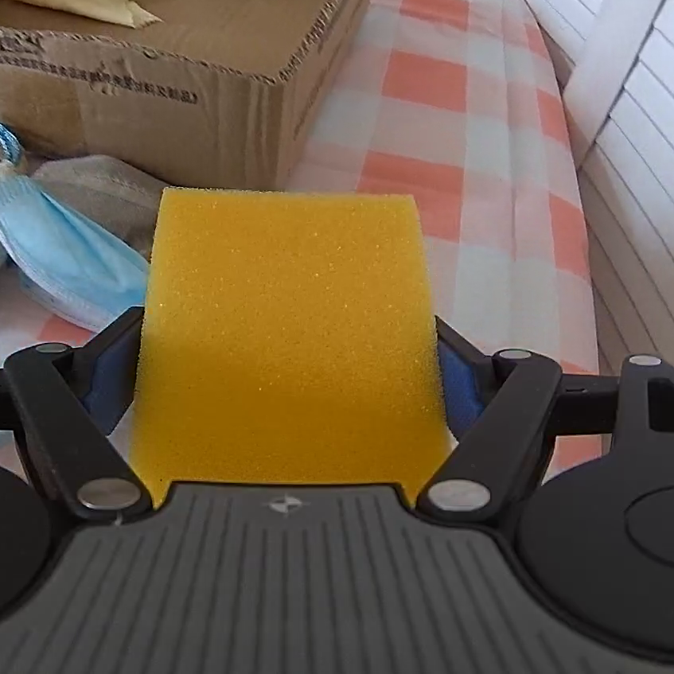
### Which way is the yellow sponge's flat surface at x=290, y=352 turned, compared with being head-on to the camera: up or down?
Up

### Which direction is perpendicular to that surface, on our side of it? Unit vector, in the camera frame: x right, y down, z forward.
(0.10, -0.33, -0.94)

